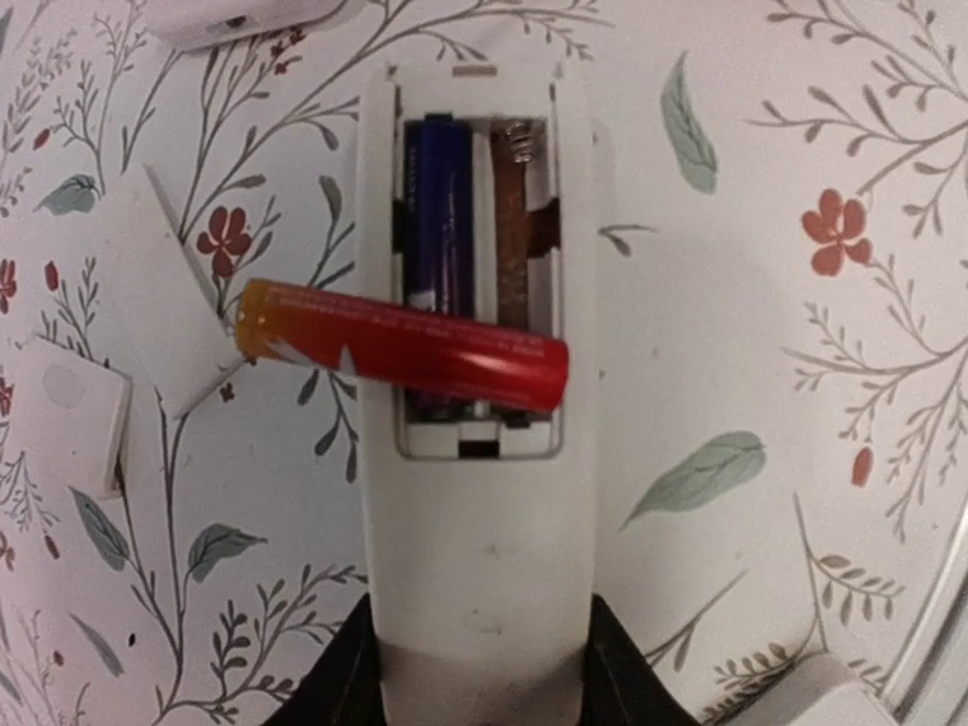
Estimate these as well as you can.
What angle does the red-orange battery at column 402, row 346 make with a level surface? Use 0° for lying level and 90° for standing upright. 14 deg.
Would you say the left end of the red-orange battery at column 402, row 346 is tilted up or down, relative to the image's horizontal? Up.
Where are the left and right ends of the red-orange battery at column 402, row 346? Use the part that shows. column 238, row 312 and column 566, row 380
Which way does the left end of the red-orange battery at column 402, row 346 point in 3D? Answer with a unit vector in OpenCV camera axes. (-0.97, -0.20, -0.13)
